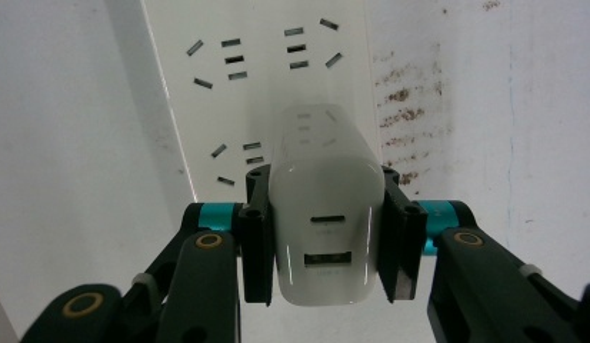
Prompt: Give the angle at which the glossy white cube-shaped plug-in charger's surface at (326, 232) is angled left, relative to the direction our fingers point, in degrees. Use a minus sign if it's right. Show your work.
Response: Normal (right, down, forward): x=0.04, y=0.35, z=-0.94
Fingers: x=-0.03, y=-0.31, z=0.95
Result: -1

